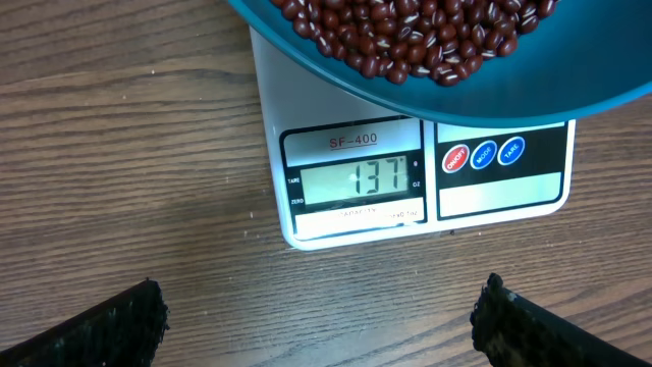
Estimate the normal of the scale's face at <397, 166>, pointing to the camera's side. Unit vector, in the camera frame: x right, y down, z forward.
x=0.07, y=0.23, z=-0.97
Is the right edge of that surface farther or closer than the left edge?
farther
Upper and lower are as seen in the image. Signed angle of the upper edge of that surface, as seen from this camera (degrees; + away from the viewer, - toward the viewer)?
-11
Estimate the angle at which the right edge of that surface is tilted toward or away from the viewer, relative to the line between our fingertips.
away from the viewer by 4°
